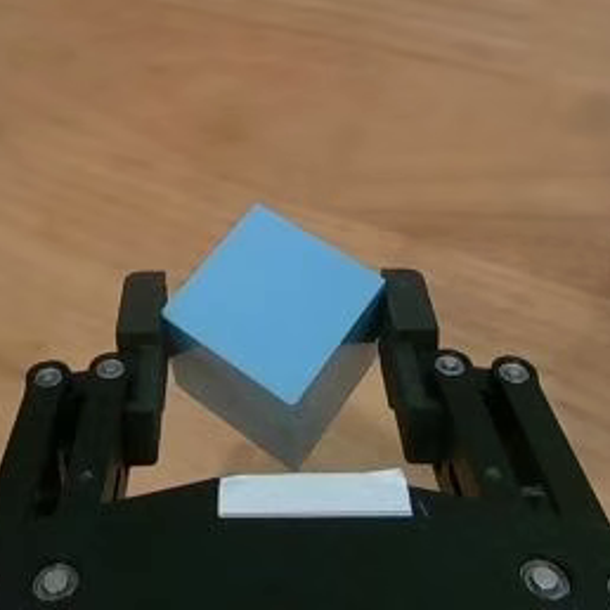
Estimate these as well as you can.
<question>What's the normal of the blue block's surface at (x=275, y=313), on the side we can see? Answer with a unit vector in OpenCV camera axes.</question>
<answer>[0.02, -0.47, -0.88]</answer>
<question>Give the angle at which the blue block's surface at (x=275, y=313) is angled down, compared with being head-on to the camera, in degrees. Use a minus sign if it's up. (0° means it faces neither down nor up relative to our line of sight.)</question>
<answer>-27</answer>
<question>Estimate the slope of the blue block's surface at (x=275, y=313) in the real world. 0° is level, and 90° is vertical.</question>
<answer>10 degrees</answer>
